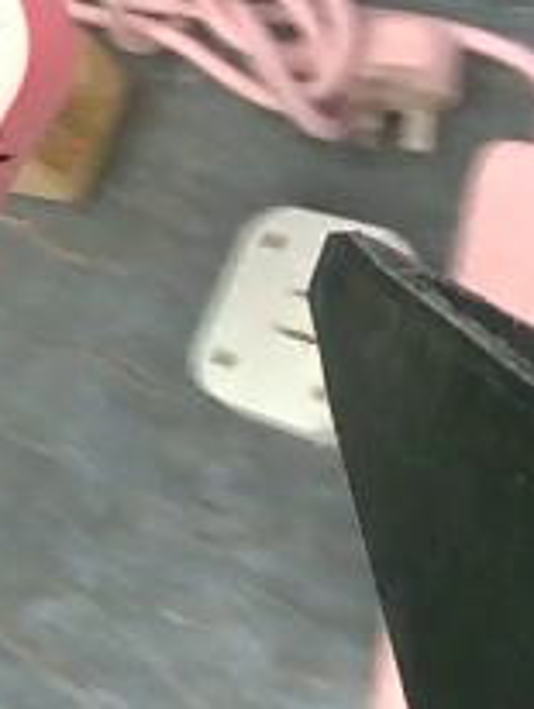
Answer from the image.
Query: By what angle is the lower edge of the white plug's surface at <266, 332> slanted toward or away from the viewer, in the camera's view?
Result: 23 deg toward
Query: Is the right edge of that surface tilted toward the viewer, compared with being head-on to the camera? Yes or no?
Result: yes
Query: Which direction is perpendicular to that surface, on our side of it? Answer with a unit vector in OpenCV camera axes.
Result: (-0.41, -0.34, -0.85)
